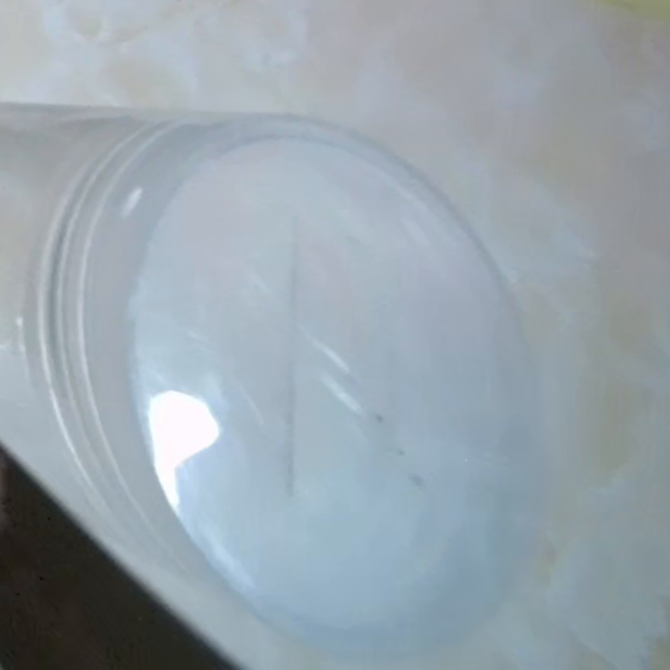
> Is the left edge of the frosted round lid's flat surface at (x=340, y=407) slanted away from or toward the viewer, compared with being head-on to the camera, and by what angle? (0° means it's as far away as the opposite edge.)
43 deg toward the viewer
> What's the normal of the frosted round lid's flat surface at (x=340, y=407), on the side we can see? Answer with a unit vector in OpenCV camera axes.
x=0.68, y=0.05, z=-0.73
